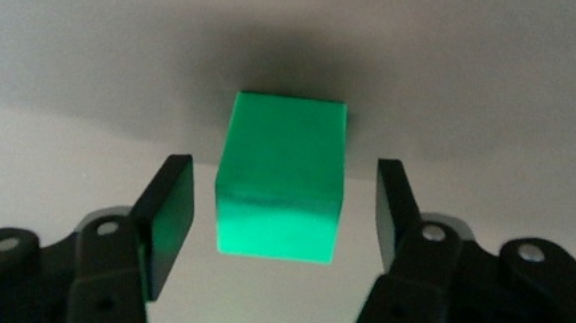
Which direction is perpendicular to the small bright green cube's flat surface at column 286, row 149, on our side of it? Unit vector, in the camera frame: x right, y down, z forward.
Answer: (0.01, -0.57, -0.82)
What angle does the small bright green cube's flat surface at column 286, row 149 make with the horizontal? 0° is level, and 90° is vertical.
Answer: 88°
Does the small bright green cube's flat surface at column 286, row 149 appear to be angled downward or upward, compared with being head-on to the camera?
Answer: Upward
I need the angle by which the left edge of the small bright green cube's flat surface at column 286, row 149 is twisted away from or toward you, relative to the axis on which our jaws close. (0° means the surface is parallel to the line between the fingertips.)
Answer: Toward me by 3°
